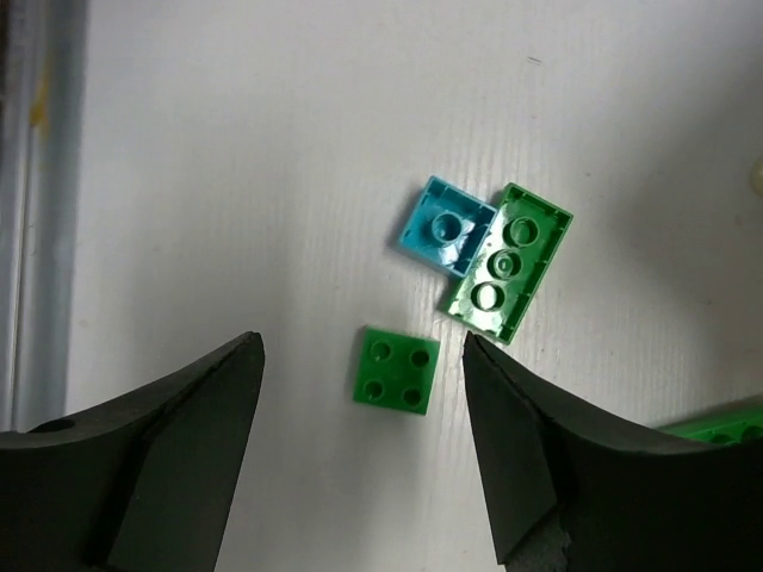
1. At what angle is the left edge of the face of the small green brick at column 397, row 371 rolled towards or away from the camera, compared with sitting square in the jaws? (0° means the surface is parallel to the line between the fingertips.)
1° towards
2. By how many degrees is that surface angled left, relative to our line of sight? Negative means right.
-3
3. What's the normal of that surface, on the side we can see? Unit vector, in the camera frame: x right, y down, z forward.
[0.02, -0.07, -1.00]
